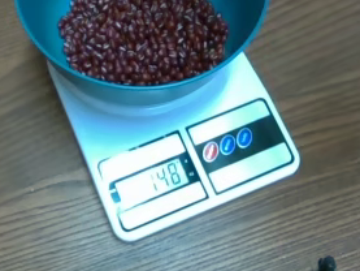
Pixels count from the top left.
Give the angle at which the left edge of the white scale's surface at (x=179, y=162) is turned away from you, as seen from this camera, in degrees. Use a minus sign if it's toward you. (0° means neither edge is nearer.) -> -9
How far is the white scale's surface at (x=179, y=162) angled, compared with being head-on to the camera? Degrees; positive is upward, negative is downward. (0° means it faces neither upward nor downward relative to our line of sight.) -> 12
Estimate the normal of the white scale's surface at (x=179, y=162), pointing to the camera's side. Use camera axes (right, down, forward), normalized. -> [0.15, -0.27, -0.95]
